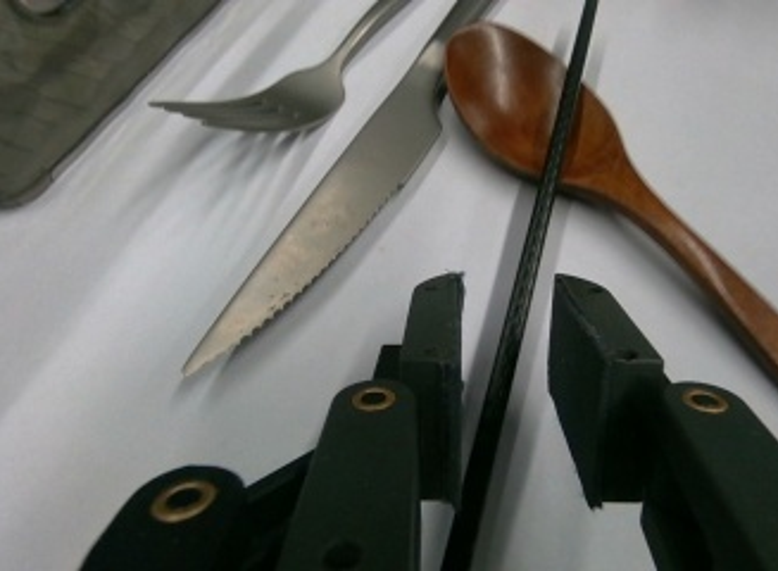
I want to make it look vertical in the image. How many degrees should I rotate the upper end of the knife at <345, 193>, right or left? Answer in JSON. {"turn": "left", "degrees": 37}
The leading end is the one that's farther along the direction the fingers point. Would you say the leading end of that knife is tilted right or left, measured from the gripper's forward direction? right
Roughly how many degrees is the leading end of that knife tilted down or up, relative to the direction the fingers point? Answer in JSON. {"direction": "up", "degrees": 39}
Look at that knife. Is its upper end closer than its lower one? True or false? false
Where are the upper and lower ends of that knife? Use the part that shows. <490, 0> and <201, 385>
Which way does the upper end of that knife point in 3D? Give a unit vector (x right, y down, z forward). x=0.46, y=-0.77, z=0.44
